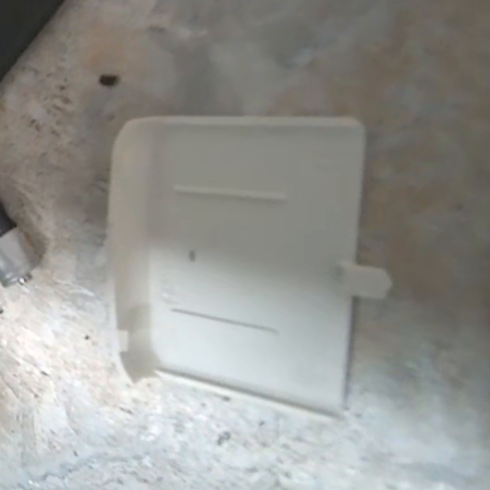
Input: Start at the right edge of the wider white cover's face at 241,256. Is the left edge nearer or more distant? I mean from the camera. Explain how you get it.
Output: Normal (right, down, forward): x=-0.17, y=0.26, z=-0.95
Result: More distant
